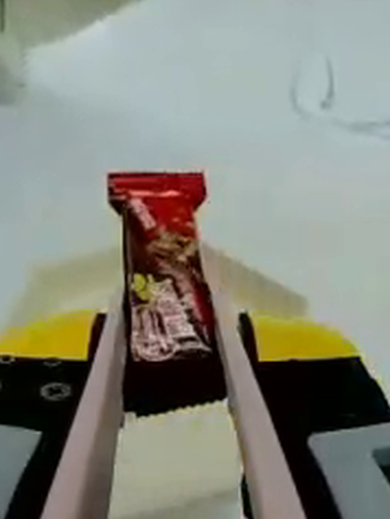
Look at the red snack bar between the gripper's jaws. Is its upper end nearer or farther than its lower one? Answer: farther
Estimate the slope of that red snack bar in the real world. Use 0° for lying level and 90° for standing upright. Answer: 6°
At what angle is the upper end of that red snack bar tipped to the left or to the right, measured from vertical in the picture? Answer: to the left by 8°
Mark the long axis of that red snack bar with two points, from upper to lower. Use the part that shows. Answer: 153,168 and 186,411
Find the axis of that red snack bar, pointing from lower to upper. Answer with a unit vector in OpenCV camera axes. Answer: x=-0.14, y=-0.68, z=0.72
